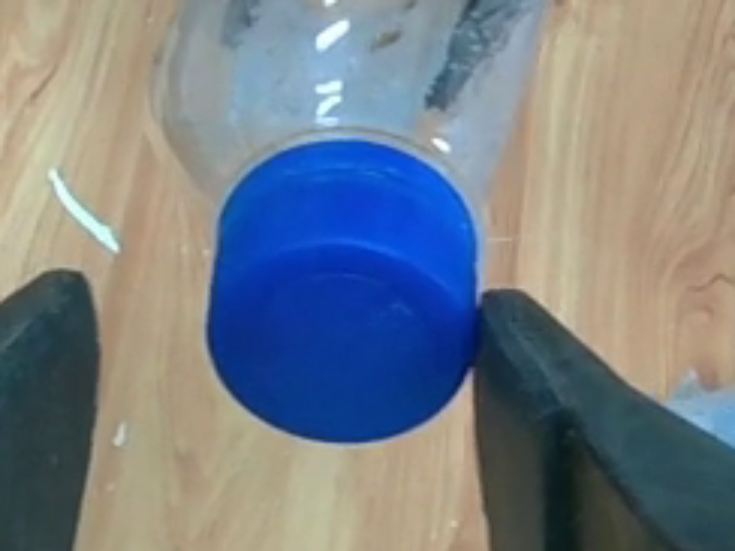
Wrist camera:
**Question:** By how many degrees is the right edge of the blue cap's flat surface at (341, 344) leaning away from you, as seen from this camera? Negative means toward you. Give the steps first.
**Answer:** Normal (right, down, forward): x=-0.01, y=0.54, z=-0.84
Result: -2

